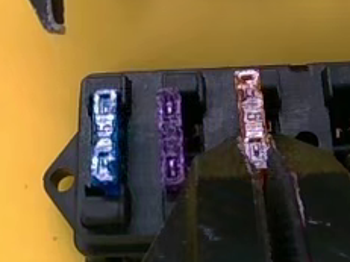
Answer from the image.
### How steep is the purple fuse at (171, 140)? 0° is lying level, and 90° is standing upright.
1°

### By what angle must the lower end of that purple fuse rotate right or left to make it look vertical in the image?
turn it 4° left

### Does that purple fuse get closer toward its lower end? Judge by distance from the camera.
yes

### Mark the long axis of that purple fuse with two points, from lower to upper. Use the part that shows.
(175, 192) and (168, 88)

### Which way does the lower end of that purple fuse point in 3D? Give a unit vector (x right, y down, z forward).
x=0.07, y=0.95, z=-0.30

